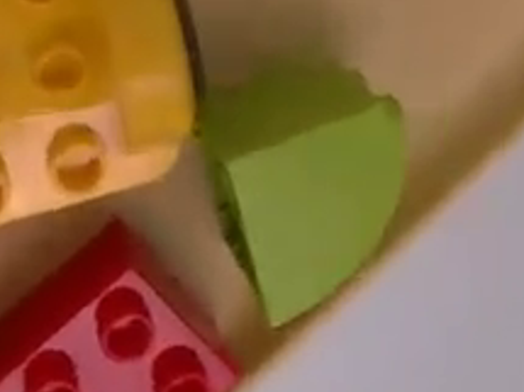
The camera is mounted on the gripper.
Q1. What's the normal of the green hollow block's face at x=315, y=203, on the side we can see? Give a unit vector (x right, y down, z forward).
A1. (0.28, 0.34, -0.90)

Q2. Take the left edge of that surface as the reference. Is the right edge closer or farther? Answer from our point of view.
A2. farther

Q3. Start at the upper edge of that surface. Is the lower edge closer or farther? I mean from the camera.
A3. farther

